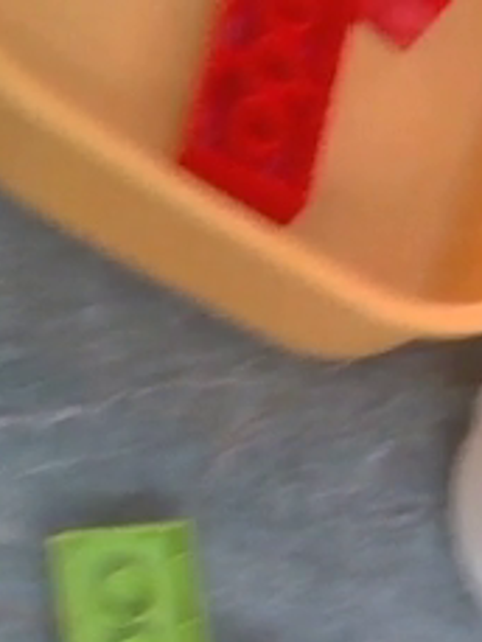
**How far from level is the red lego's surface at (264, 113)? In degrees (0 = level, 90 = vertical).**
7 degrees

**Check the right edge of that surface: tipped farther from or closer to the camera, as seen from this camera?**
farther from the camera

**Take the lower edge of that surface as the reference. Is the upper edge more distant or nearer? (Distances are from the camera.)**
more distant

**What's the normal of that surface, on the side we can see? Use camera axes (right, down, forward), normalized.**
[0.41, -0.22, -0.89]

